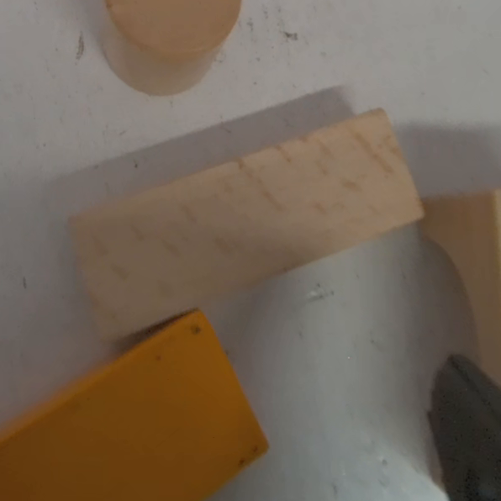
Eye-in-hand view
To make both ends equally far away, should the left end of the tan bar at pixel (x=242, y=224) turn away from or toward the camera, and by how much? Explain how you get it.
Ends: left (x=82, y=287); right (x=406, y=158)
Axis, right to left (right, down, forward): x=-0.90, y=0.36, z=-0.23
Result: Turn it away from the camera by 15 degrees.

